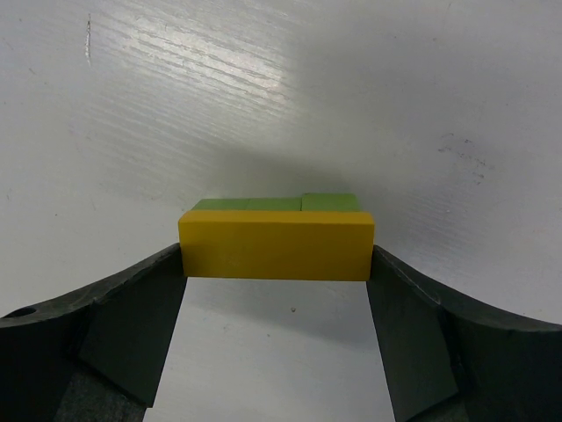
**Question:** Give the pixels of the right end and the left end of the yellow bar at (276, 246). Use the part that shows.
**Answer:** (373, 247) and (177, 245)

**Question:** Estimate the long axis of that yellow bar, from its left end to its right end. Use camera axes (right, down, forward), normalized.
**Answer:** [1.00, 0.01, -0.07]

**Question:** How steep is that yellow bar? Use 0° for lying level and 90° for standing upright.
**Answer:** 1 degree

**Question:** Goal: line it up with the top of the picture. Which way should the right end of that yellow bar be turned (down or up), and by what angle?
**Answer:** turn it 1 degree up

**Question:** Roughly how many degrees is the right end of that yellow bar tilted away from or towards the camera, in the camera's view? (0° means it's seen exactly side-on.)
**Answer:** 5 degrees towards

